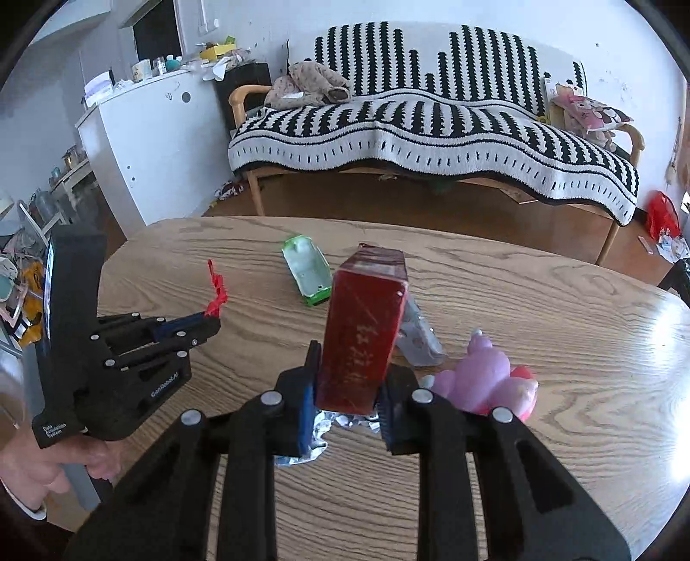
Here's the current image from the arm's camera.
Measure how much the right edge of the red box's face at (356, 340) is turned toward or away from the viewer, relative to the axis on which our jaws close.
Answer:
Toward by 9°
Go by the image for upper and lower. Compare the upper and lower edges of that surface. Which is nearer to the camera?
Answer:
Upper
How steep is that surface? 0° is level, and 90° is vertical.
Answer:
56°
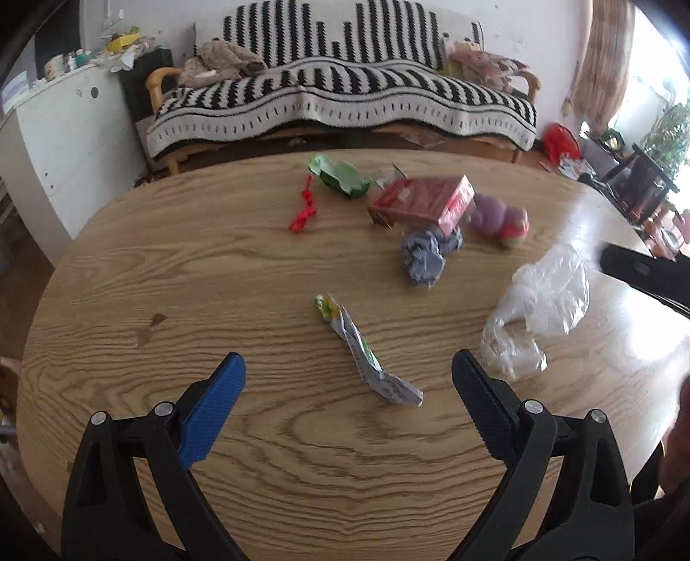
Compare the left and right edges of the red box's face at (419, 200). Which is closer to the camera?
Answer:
Right
